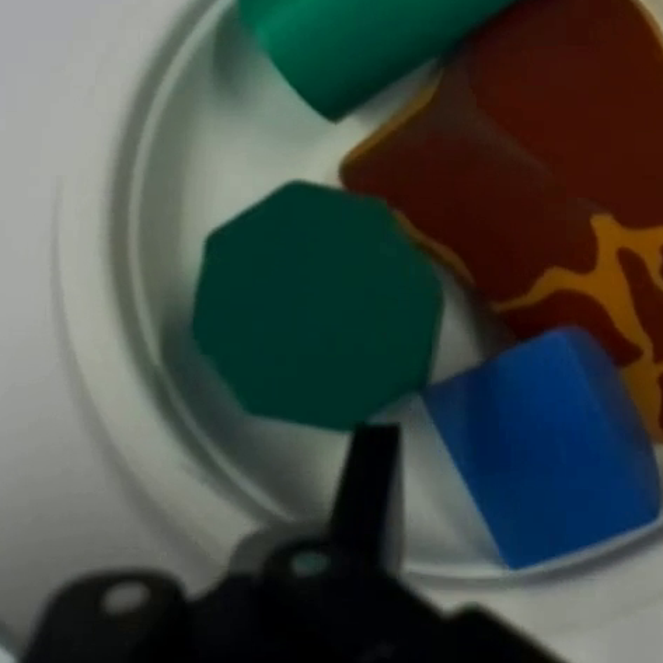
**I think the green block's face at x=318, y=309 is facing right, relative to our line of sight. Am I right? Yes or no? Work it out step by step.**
Normal (right, down, forward): x=-0.25, y=0.05, z=-0.97
Result: no

